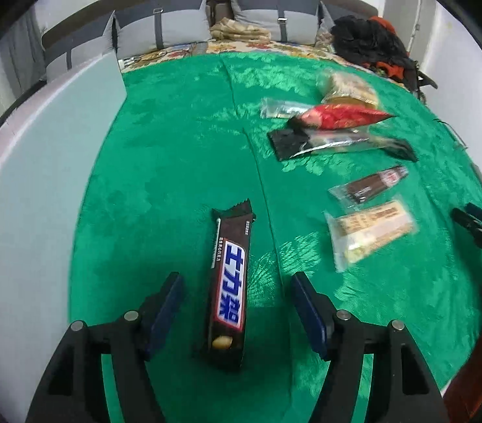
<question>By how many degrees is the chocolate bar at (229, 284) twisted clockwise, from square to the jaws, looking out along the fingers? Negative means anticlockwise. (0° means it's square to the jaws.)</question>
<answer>6</answer>
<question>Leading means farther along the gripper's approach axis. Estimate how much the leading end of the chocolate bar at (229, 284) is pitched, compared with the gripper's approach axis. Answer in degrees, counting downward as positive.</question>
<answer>-46</answer>
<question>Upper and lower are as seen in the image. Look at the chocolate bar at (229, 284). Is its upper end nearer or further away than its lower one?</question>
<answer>further away</answer>
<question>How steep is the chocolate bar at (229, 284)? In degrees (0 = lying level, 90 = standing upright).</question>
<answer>1 degree</answer>
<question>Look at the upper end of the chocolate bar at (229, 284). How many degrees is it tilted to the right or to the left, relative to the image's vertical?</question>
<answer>5 degrees to the right</answer>
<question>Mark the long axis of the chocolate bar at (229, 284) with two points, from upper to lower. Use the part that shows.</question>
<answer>(236, 198) and (222, 369)</answer>
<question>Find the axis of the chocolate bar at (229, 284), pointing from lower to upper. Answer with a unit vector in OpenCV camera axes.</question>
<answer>(0.06, -0.85, 0.53)</answer>
